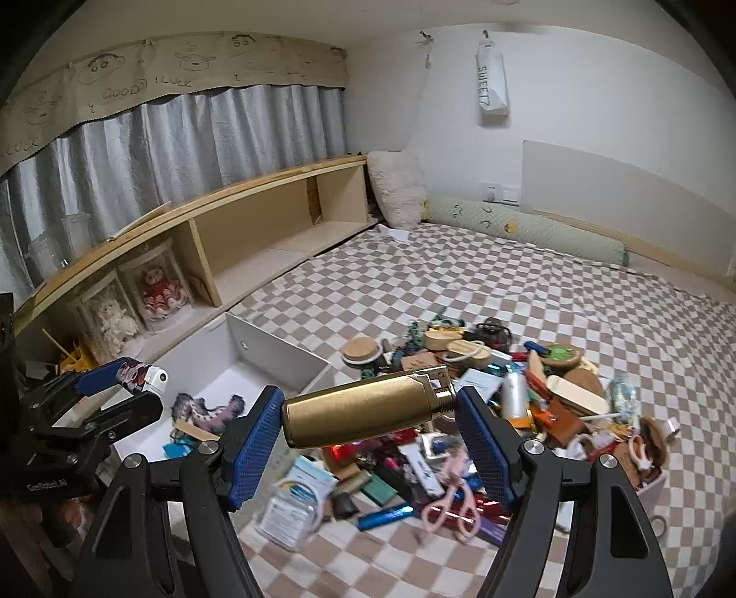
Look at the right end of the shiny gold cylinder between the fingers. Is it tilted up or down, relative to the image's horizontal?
up
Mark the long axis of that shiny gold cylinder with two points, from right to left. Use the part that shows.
<452, 384> and <283, 428>
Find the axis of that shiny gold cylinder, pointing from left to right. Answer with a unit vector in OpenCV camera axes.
[0.96, -0.21, 0.16]
